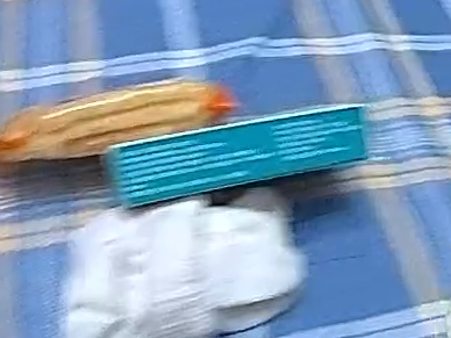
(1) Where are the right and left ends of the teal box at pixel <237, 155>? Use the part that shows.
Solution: <366, 129> and <110, 183>
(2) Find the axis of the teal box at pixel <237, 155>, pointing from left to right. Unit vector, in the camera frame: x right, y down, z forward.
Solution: (0.96, -0.20, 0.19)
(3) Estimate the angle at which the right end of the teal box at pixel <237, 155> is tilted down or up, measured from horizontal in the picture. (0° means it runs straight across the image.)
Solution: up by 12 deg
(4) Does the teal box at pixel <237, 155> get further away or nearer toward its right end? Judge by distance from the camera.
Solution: further away
